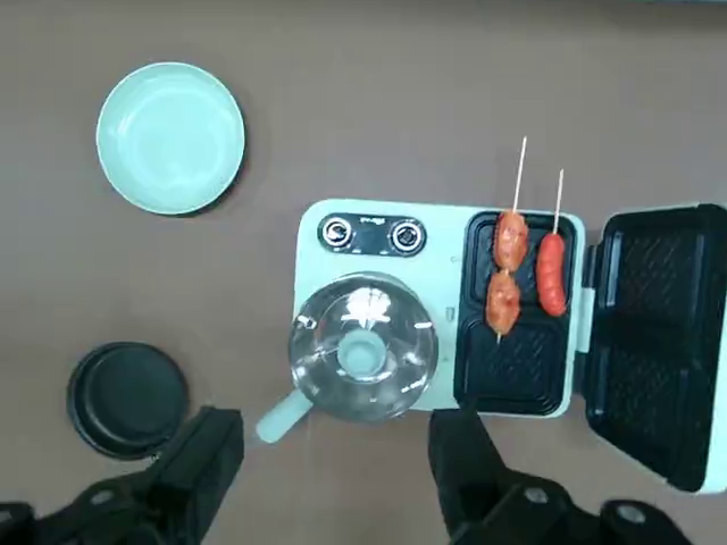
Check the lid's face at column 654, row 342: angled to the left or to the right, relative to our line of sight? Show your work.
Normal (right, down, forward): x=-0.99, y=-0.07, z=-0.11
Result: To the left.
